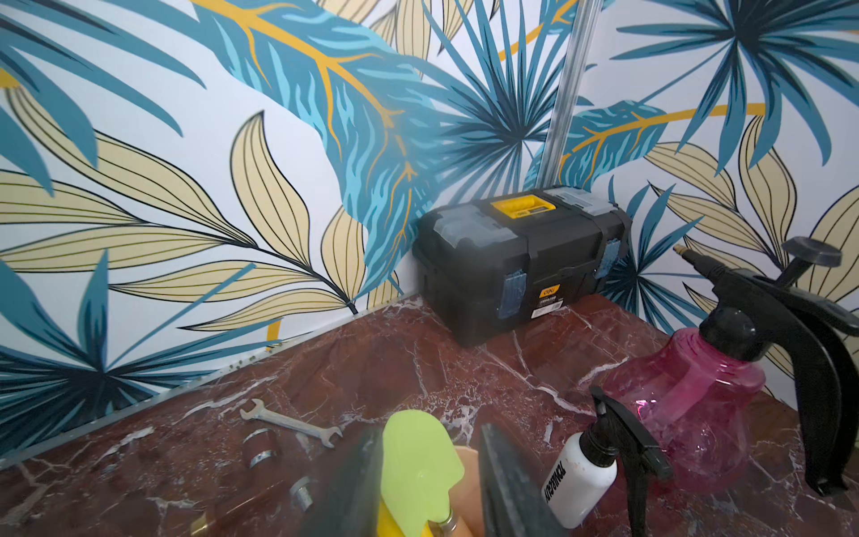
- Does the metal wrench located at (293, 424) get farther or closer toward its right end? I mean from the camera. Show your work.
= Ends: right (340, 440); left (242, 406)
Axis, left to right (right, down, forward): (0.96, 0.20, -0.18)
Result: closer
